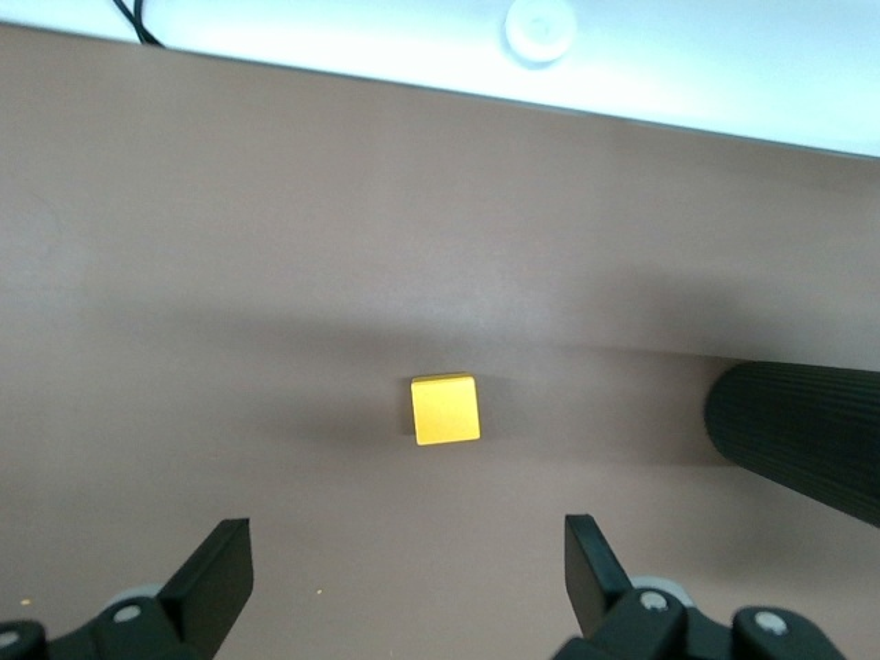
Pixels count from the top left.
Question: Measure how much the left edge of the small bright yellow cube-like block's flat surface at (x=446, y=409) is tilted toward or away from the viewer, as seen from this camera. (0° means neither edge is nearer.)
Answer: toward by 3 degrees

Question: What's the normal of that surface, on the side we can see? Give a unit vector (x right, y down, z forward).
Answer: [0.03, 0.02, -1.00]

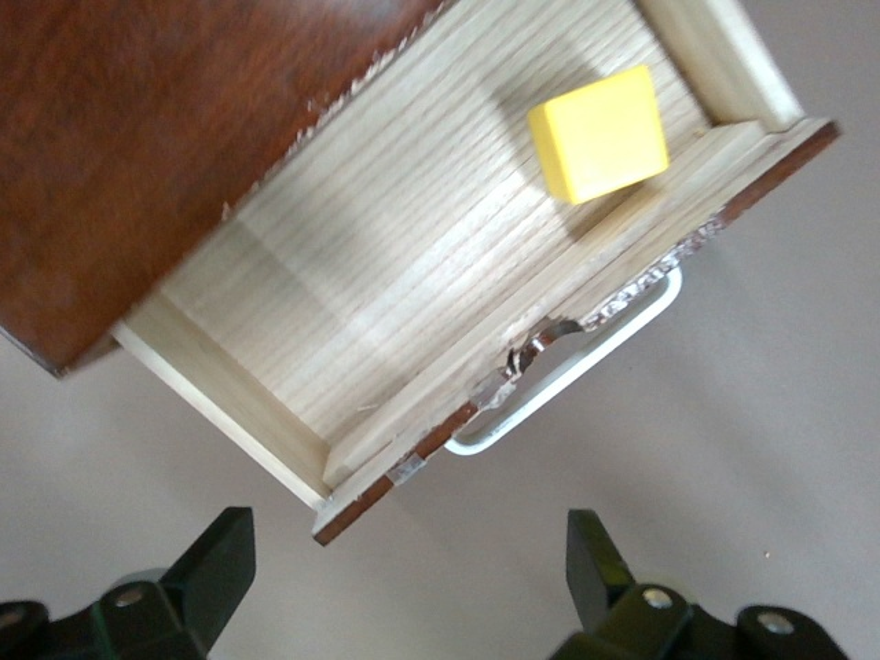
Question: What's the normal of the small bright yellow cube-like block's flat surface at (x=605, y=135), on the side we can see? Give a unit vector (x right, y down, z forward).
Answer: [0.00, 0.27, -0.96]

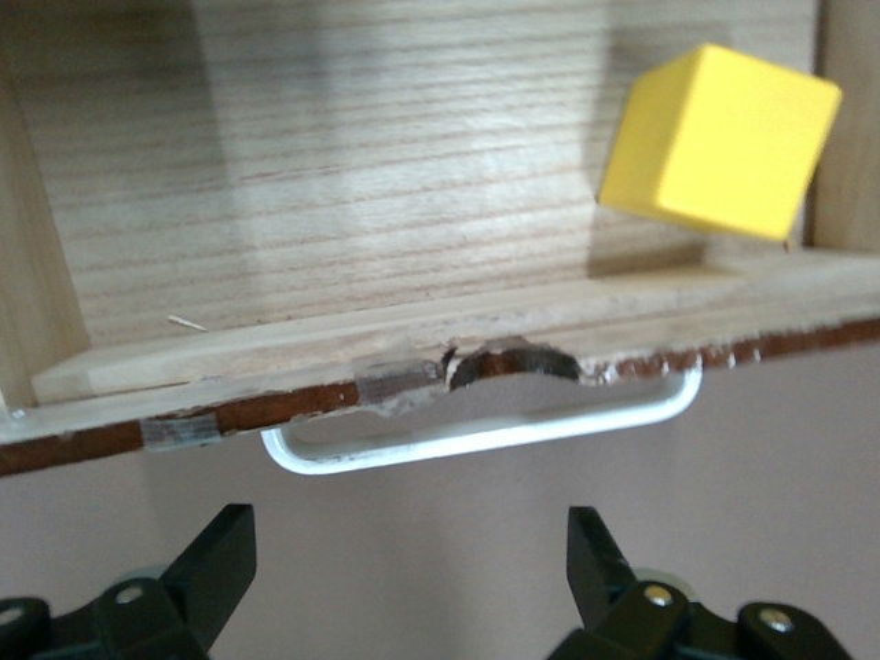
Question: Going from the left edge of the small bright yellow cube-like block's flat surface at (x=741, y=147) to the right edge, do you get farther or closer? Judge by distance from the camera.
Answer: farther

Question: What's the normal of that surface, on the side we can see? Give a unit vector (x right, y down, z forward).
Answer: [0.09, 0.19, -0.98]

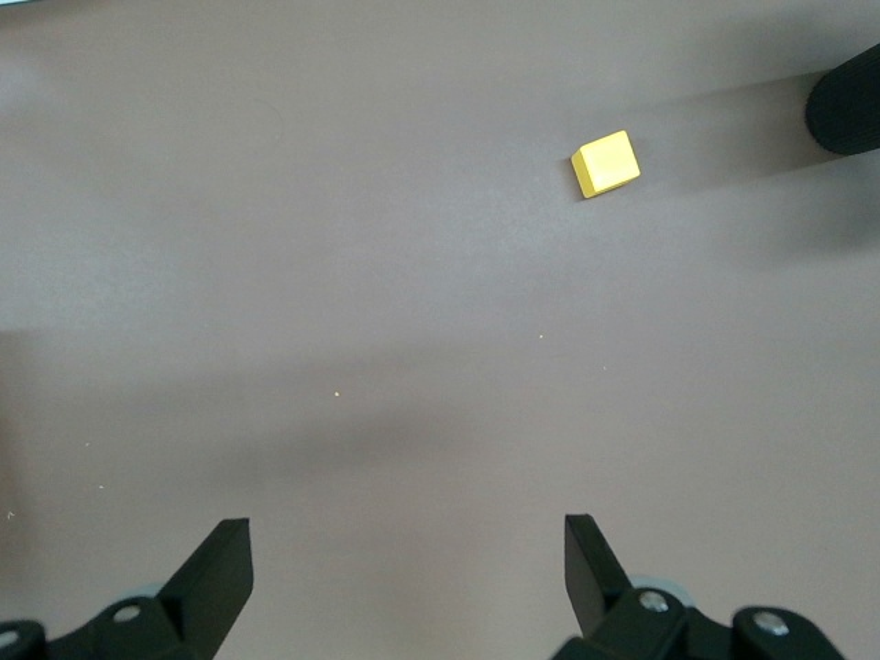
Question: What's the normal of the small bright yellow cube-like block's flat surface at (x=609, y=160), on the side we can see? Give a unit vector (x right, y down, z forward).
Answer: [-0.03, 0.12, -0.99]

